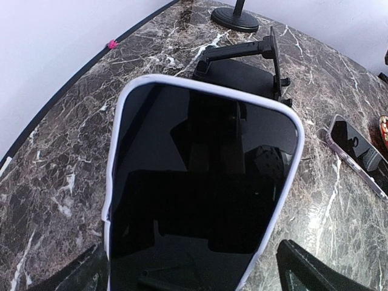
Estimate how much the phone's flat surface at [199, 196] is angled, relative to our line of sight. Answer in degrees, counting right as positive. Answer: -3
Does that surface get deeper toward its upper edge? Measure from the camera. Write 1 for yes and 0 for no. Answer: 0
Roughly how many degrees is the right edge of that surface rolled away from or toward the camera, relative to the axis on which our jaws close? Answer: toward by 5°
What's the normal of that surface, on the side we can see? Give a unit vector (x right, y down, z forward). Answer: [-0.07, 0.16, -0.98]
